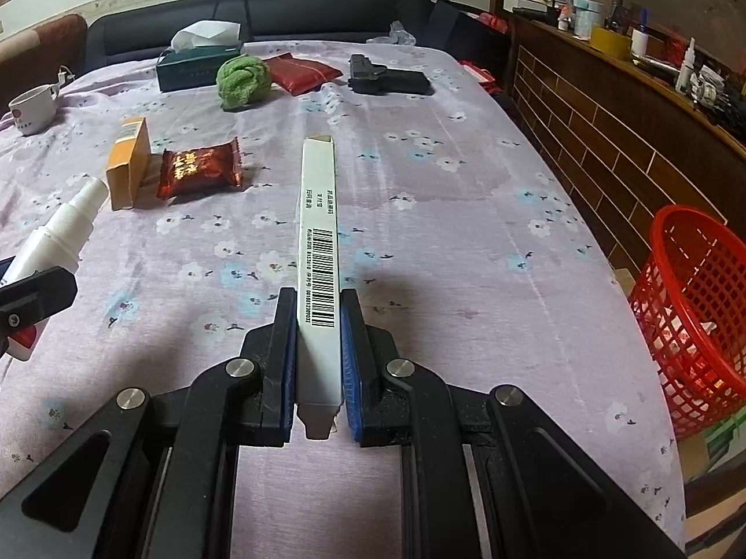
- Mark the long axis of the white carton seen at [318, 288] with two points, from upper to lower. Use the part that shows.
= [316, 136] and [319, 438]
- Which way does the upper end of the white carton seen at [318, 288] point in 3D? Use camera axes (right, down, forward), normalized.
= [-0.09, -0.88, 0.46]
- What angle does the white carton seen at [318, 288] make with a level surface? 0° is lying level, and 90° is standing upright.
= 12 degrees
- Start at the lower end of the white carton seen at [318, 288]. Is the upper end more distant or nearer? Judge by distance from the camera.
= more distant
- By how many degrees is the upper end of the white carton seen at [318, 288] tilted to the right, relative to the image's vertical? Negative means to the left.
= -1
